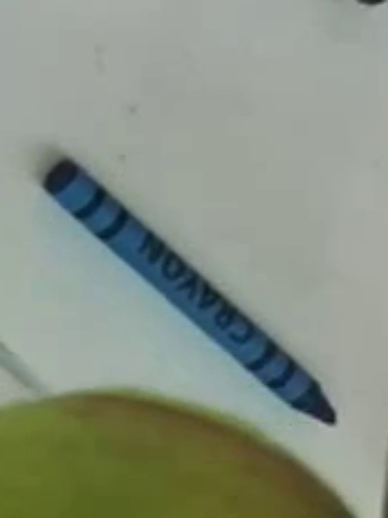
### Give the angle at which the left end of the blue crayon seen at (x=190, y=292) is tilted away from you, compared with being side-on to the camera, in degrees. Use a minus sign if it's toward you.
-32

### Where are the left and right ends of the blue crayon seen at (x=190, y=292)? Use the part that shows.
(x=52, y=166) and (x=332, y=422)

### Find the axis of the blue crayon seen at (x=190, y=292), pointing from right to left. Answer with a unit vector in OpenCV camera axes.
[-0.62, -0.59, -0.51]

